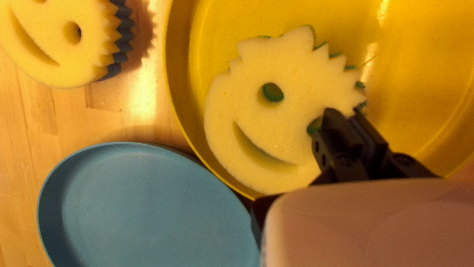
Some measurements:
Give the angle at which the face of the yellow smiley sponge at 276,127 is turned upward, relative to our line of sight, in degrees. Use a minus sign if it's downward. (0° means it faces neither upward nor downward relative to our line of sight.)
-15
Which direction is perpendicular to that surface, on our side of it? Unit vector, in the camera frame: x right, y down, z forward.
x=-0.20, y=0.29, z=-0.94
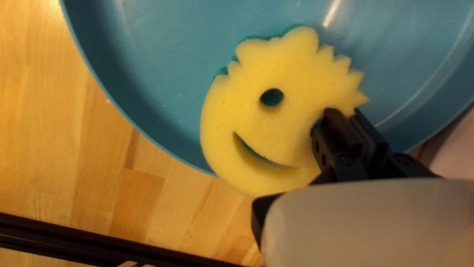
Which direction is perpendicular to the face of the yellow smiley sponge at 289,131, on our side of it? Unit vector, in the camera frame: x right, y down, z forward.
x=-0.05, y=0.36, z=-0.93
